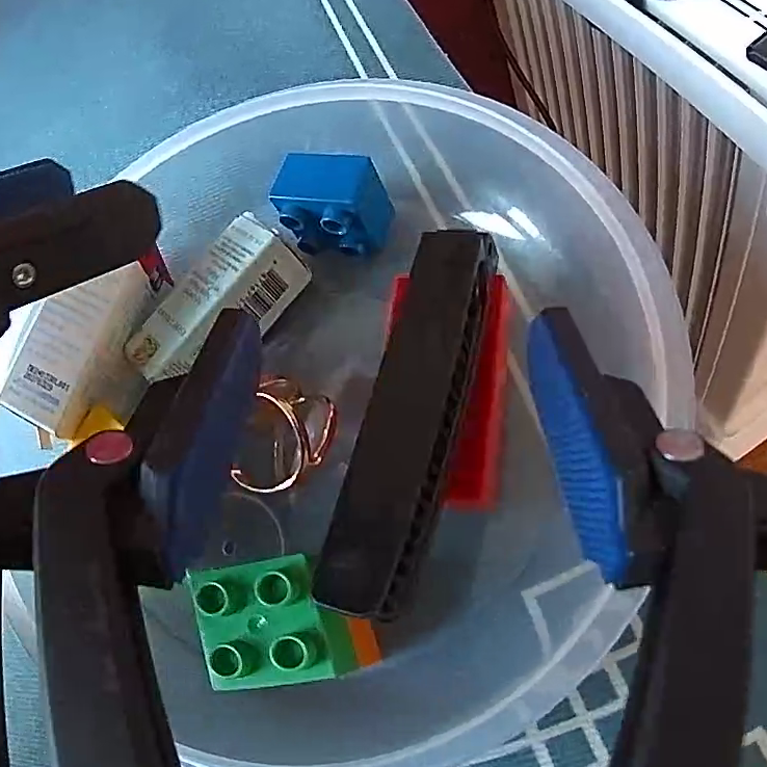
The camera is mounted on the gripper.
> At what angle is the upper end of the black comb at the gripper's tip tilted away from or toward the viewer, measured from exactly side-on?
25 deg away
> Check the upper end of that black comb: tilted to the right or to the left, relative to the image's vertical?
Right
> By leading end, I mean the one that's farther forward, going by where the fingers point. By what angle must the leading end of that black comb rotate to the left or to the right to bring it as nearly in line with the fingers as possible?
Turn it 17 deg left
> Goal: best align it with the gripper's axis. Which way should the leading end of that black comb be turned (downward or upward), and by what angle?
Turn it 29 deg down
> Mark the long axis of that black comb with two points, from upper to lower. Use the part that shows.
[465, 228] and [358, 617]
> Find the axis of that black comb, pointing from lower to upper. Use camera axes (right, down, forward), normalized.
[0.26, -0.87, 0.43]
